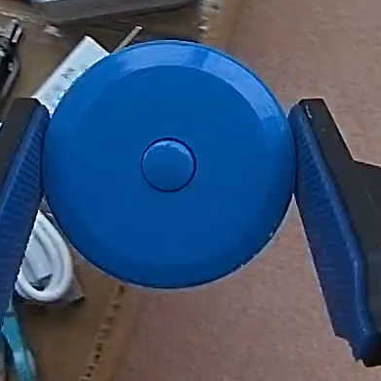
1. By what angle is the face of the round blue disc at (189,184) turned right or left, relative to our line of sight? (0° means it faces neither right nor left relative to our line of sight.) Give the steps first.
Normal (right, down, forward): (0.02, 0.07, -1.00)
Result: Right by 1°
